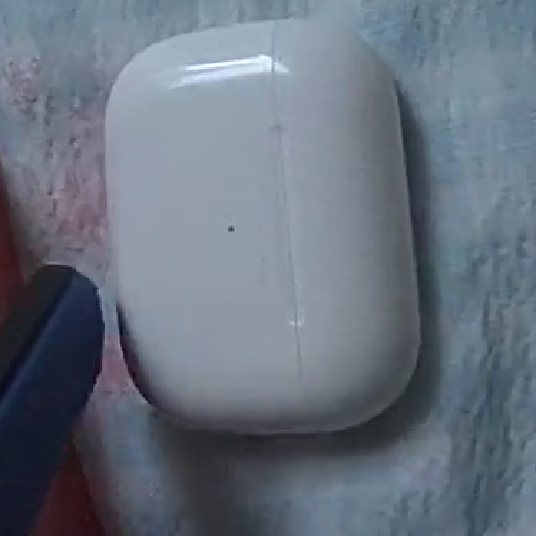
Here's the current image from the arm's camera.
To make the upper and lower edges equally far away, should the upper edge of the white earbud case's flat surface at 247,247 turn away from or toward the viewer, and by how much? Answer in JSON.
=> {"turn": "away", "degrees": 5}
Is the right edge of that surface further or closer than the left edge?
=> Closer.
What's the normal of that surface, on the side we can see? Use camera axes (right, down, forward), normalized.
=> [-0.18, 0.11, -0.98]
